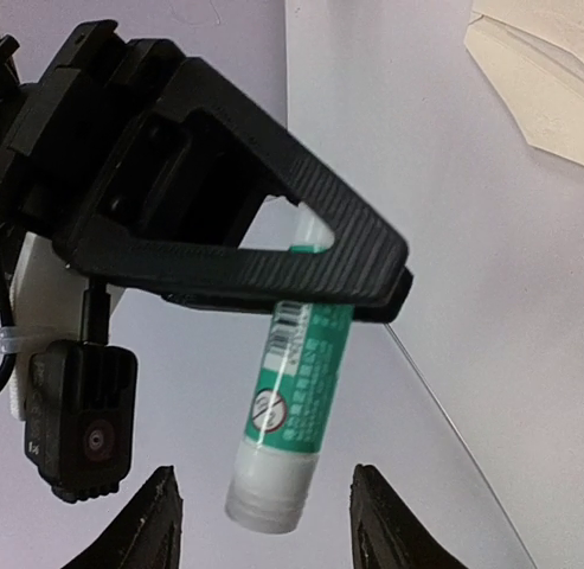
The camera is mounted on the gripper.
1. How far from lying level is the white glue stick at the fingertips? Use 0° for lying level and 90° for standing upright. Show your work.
Ends: lower (260, 532); upper (314, 298)
Axis, upper to lower (right, down, forward): [-0.20, 0.97, -0.13]
Up: [-0.91, 0.32, -0.26]
Result: 32 deg
